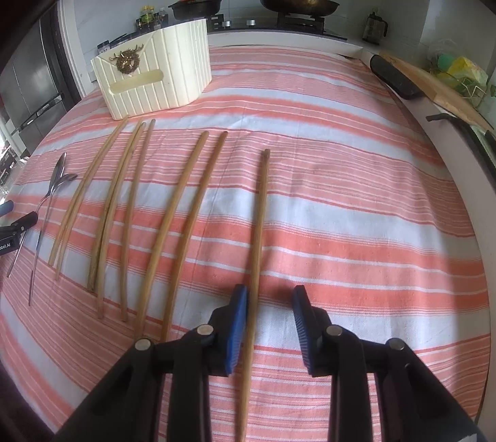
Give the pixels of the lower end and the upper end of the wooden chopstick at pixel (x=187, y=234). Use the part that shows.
(x=163, y=342) and (x=225, y=131)
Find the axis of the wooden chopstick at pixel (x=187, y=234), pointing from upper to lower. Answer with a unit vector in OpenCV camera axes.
(-0.15, 0.85, -0.51)
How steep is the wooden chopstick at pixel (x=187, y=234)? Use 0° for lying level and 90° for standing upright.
1°.
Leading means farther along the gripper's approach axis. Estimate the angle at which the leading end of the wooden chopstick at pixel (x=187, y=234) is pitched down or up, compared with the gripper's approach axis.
Up by 47°.
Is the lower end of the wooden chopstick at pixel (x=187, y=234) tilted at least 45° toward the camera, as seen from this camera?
No.
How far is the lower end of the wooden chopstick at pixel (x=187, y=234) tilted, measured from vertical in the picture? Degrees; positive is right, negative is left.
-16
